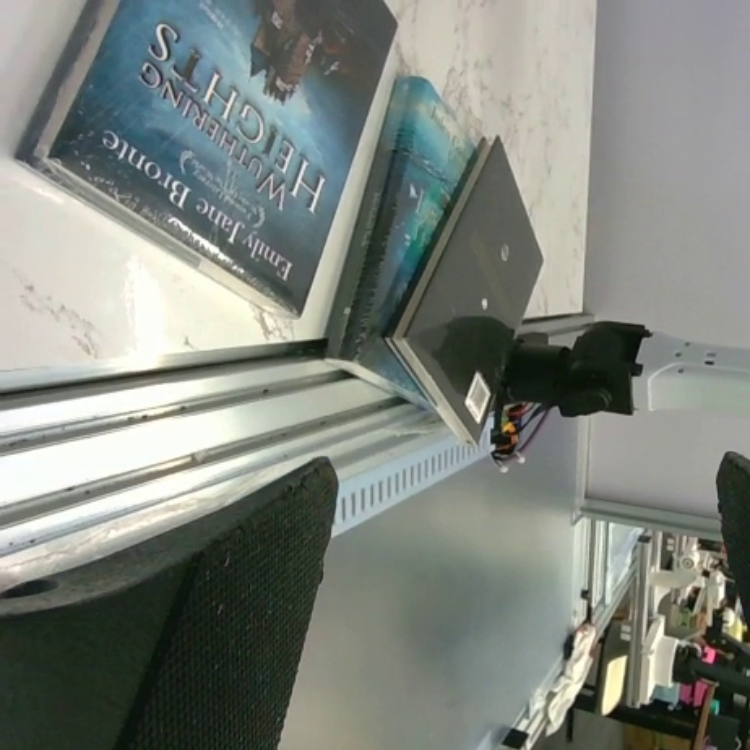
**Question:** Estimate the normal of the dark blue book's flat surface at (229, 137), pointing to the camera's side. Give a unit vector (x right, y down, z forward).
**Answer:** [0.80, 0.09, -0.59]

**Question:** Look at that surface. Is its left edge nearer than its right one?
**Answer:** yep

